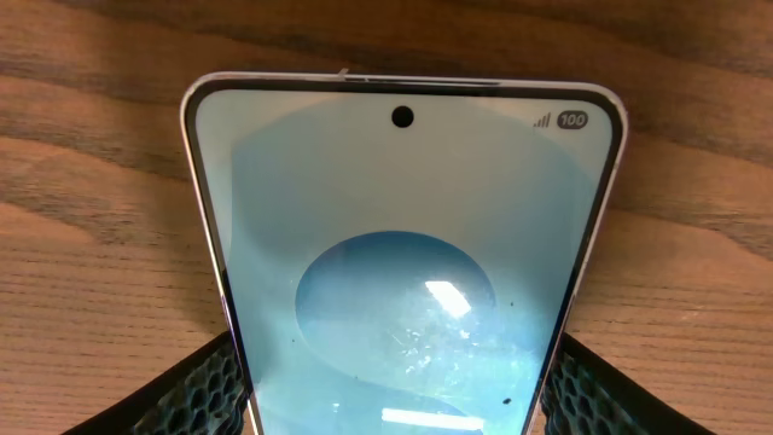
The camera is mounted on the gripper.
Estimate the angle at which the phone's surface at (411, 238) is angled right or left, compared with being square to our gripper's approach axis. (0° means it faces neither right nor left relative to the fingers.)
2 deg left

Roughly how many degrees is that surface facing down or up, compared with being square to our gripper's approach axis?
1 deg down

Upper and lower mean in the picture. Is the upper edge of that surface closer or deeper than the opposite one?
Closer

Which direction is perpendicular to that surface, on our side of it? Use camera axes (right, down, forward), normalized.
x=-0.05, y=0.45, z=-0.89

